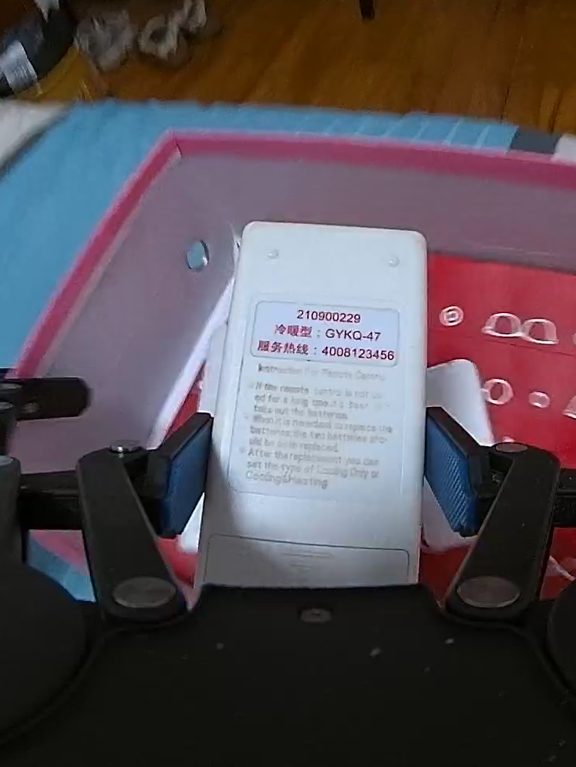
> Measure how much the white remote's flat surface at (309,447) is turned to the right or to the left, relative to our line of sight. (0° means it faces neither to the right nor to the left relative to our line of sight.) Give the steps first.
Normal (right, down, forward): [-0.12, -0.22, -0.97]
Result: to the left by 5°
